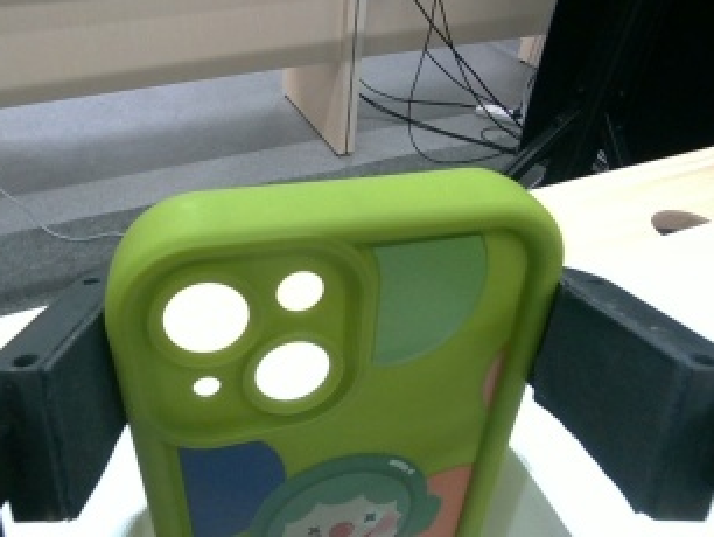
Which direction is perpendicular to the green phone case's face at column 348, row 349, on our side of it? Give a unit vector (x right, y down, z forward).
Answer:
x=0.29, y=0.44, z=-0.85
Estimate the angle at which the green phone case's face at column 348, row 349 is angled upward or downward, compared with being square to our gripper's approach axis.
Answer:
7 deg downward
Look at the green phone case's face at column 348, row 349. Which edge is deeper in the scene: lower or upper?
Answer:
The lower edge
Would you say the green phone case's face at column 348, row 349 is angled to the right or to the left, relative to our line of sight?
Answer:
To the right
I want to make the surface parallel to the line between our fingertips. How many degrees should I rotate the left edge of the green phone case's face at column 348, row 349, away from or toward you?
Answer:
Turn it 11 deg away from me
